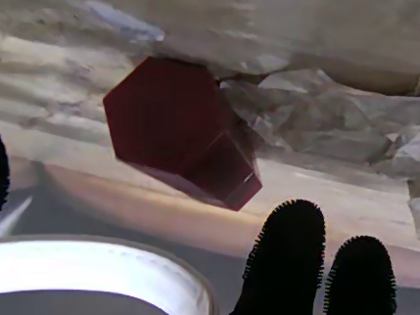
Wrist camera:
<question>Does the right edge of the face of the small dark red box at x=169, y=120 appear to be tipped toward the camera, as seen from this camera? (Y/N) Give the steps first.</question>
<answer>Normal (right, down, forward): [-0.28, -0.19, -0.94]
Result: Y</answer>
